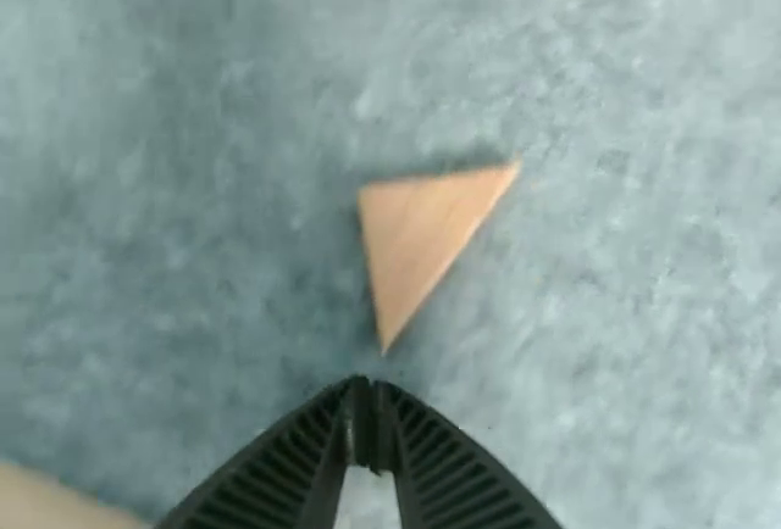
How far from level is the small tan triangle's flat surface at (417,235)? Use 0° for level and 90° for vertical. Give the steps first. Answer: Normal (right, down, forward): (0.03, -0.09, -1.00)
Up: (0.02, -0.08, -1.00)
Result: 1°.
